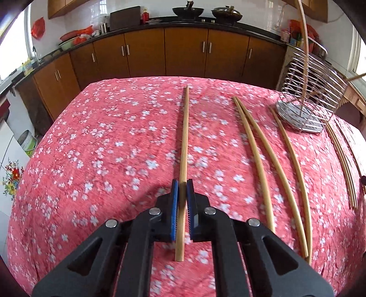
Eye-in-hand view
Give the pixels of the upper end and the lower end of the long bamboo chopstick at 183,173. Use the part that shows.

187,84 and 179,261

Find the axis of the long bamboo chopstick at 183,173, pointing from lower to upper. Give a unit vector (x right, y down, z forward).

x=0.04, y=-0.78, z=0.62

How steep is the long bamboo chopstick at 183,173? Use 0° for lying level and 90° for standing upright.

0 deg

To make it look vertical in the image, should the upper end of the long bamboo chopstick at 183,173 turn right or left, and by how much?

turn it left by 3 deg

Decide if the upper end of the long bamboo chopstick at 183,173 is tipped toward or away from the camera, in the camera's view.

away

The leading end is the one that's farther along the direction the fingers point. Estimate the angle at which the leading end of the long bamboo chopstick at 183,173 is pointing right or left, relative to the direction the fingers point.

right by 3 deg

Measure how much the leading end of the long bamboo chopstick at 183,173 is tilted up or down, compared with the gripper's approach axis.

up by 36 deg

